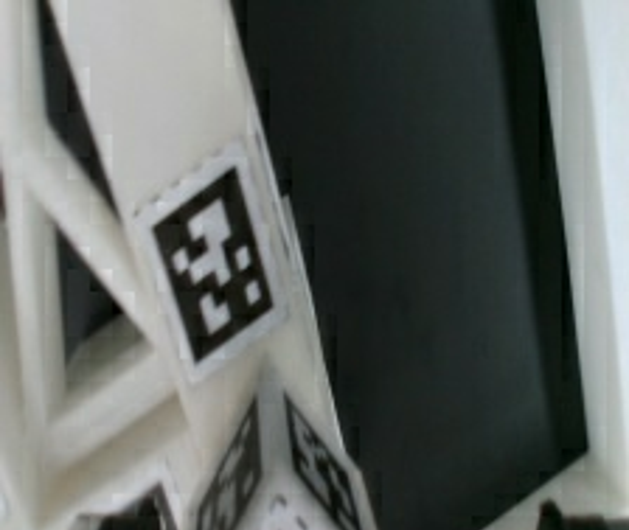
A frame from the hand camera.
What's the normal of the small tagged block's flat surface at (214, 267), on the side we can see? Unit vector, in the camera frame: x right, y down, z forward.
x=0.07, y=0.25, z=-0.96
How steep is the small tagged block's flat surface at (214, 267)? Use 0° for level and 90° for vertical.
2 degrees.
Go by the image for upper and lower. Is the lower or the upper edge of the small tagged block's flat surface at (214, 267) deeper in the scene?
Lower.
